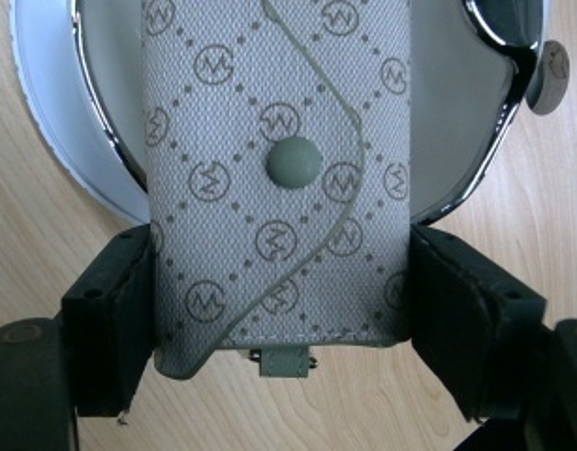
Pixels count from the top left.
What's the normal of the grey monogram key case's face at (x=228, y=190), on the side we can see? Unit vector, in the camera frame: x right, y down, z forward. x=0.15, y=0.08, z=-0.99
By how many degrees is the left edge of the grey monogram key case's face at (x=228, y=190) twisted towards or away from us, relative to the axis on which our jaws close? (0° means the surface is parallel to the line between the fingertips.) 2° towards
